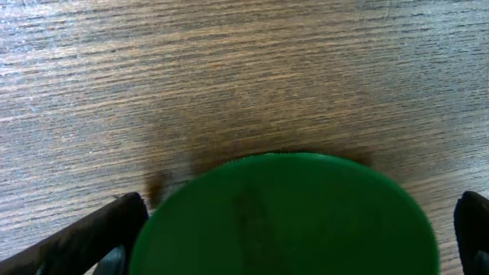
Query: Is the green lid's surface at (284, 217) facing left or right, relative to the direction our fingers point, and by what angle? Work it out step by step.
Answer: Normal (right, down, forward): x=-0.03, y=-0.18, z=-0.98
Fingers: x=0.16, y=-0.55, z=0.82
Result: 11 degrees right
